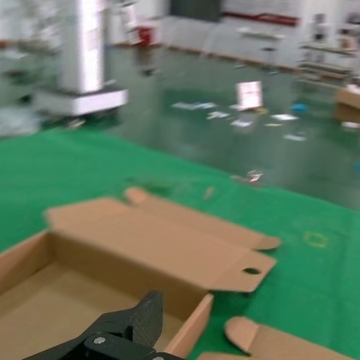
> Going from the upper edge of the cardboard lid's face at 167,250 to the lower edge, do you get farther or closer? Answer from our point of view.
closer
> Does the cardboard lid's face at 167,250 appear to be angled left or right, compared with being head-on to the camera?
right
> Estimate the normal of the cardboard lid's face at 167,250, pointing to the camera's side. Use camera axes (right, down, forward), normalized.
[0.19, -0.96, -0.22]
